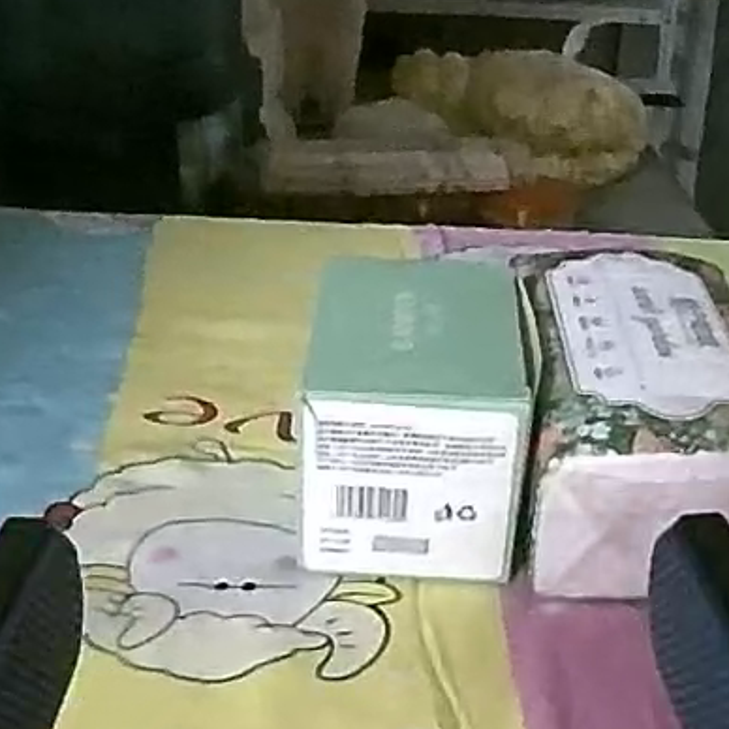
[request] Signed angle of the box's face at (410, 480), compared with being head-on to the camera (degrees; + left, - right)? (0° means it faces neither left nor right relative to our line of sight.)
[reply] 2
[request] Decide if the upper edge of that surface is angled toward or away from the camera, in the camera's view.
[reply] Toward the camera.
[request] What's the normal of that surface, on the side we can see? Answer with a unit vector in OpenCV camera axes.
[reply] (-0.07, 0.46, -0.89)
